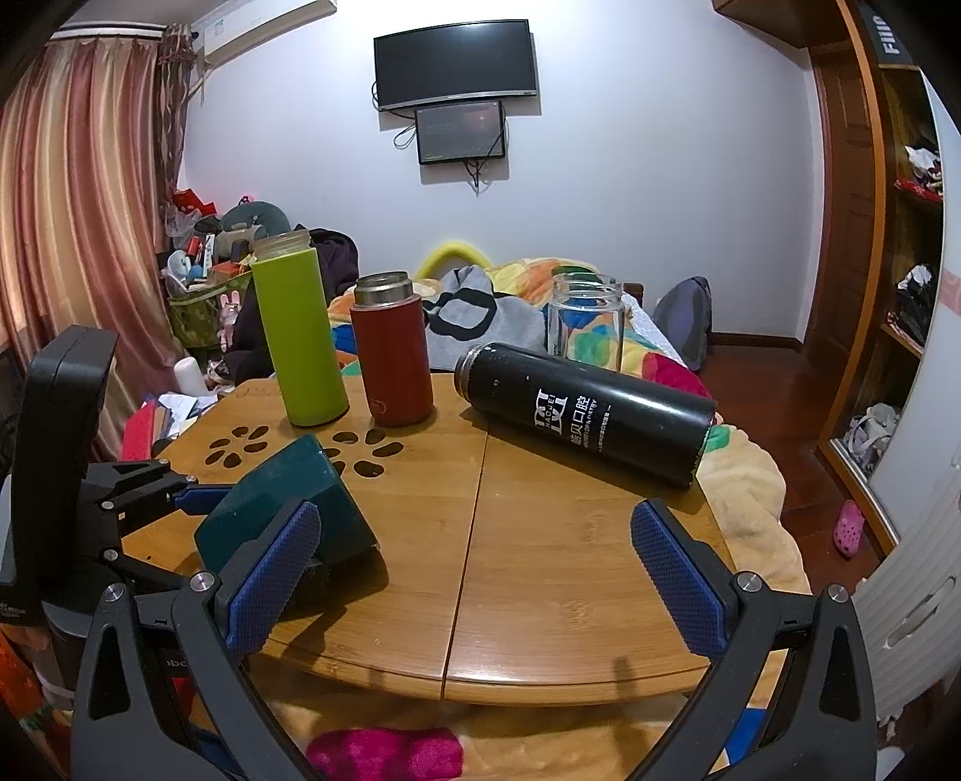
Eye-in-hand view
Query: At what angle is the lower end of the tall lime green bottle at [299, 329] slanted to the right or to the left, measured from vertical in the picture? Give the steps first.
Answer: Ends: lower [319, 424]; upper [286, 233]
Result: Right by 10°.
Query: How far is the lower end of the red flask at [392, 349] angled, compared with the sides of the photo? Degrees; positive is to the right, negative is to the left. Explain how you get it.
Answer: Ends: lower [402, 425]; upper [385, 272]
Result: 7
